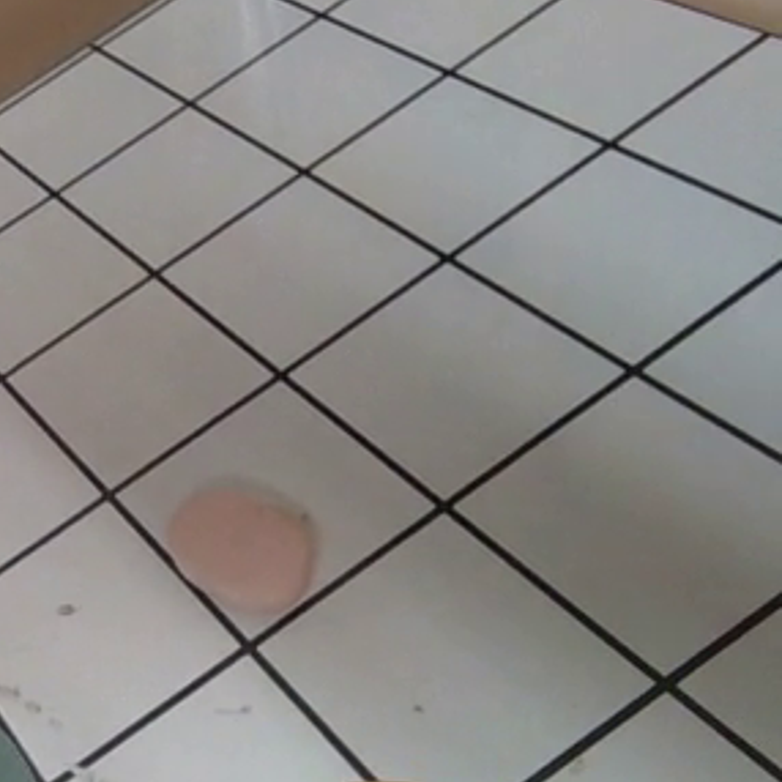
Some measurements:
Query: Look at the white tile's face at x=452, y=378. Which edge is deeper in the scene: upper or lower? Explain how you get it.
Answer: Normal (right, down, forward): x=-0.03, y=-0.62, z=-0.78
Result: The upper edge.
